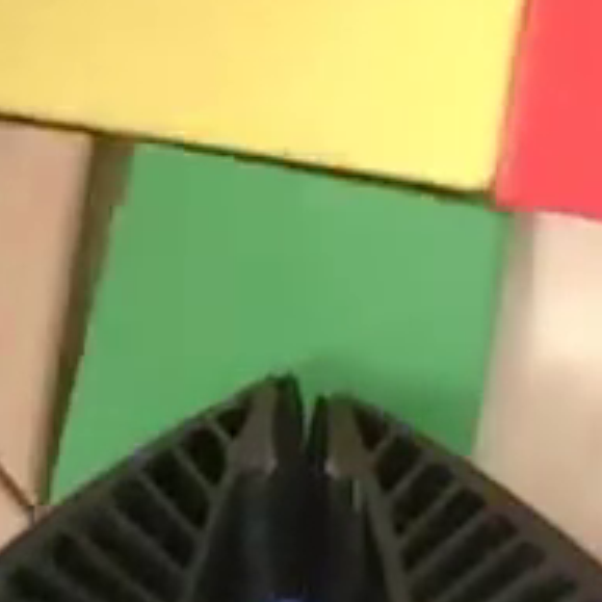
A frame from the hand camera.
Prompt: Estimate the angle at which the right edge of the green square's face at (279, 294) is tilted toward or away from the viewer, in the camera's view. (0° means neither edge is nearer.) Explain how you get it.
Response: Normal (right, down, forward): (0.00, 0.22, -0.98)
Result: 1 deg toward

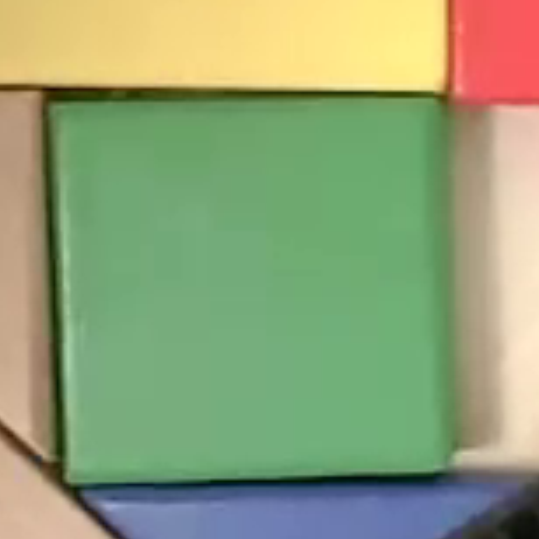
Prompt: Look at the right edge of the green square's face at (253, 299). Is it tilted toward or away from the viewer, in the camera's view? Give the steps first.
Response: Normal (right, down, forward): (-0.18, 0.09, -0.98)
Result: toward

